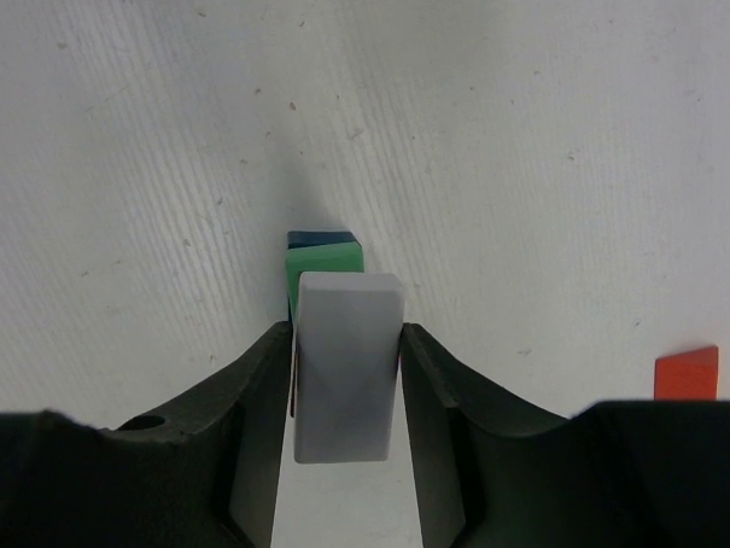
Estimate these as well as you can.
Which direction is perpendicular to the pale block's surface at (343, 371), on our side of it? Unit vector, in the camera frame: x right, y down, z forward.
[0.18, 0.22, -0.96]

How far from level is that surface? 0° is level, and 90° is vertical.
2 deg

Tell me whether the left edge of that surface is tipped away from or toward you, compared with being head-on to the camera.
Toward

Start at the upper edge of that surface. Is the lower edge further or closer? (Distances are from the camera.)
Further

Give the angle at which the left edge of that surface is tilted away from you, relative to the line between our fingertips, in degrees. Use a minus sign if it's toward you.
-9

